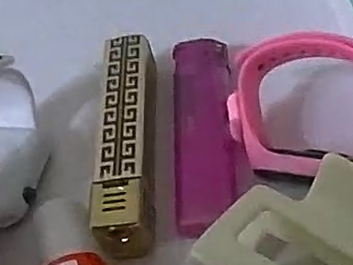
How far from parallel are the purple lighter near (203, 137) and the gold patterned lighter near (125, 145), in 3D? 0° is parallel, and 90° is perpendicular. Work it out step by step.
Ends: upper (201, 38); lower (206, 237)
Axis, lower to upper (right, down, forward): x=0.00, y=-0.80, z=0.60
Other ends: upper (135, 34); lower (118, 256)
Other axis, lower to upper: x=0.01, y=-0.80, z=0.60
Result: 1°
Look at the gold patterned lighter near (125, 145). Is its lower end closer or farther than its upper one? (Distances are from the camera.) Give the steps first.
Ends: lower (118, 256); upper (135, 34)
Axis, upper to lower (right, down, forward): x=-0.01, y=0.80, z=-0.60
Result: closer
